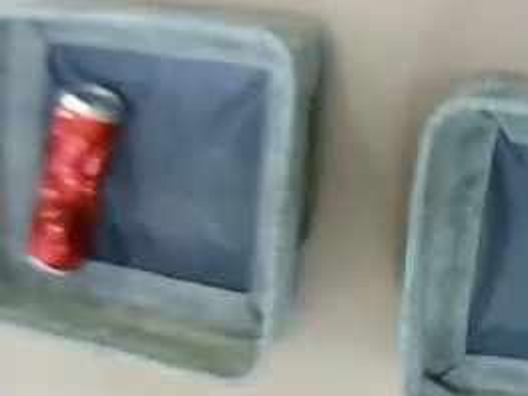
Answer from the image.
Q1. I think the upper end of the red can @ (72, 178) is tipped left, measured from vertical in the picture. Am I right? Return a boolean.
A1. False

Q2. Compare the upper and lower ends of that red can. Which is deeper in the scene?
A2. Lower

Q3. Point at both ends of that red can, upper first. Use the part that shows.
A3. (96, 85) and (54, 272)

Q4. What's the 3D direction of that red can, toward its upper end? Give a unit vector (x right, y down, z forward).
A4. [0.32, -0.87, -0.39]

